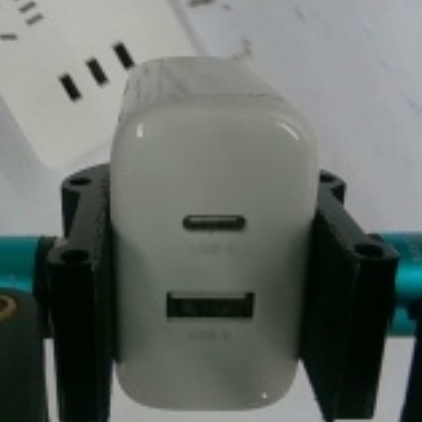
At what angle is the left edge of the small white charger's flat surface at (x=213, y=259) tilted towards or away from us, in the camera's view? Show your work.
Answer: Normal (right, down, forward): x=0.11, y=0.35, z=-0.93
Result: towards by 7 degrees
